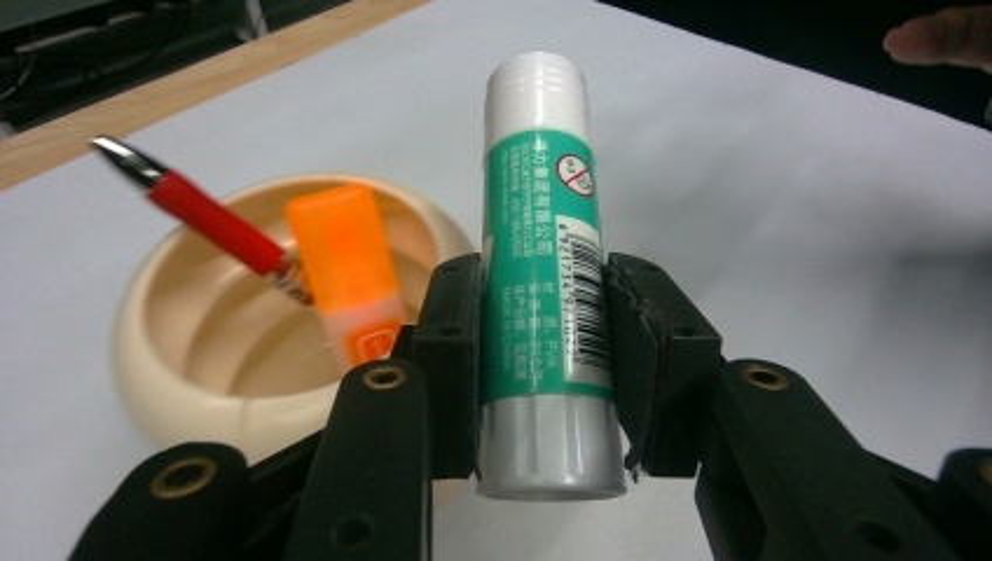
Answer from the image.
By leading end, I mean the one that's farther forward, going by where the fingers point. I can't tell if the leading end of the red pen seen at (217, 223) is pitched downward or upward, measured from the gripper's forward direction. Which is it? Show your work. Ends: right (317, 293); left (94, 139)
Axis, left to right (right, down, forward): [0.56, 0.55, 0.61]
Fingers: [0.00, -0.30, 0.95]
Result: downward
